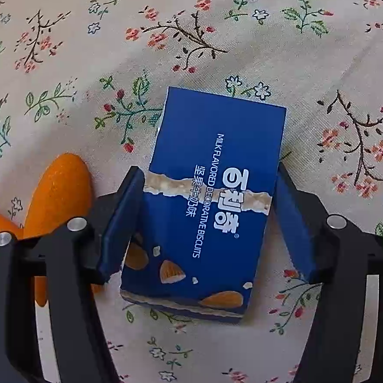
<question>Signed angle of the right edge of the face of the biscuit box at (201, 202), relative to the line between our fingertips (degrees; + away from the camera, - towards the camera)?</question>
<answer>-2</answer>
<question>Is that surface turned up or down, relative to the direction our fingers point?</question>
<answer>Up.</answer>
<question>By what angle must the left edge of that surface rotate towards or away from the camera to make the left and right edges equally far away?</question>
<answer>Turn it 3° towards the camera.</answer>
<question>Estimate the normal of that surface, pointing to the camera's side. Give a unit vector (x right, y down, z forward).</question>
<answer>[-0.08, -0.03, -1.00]</answer>
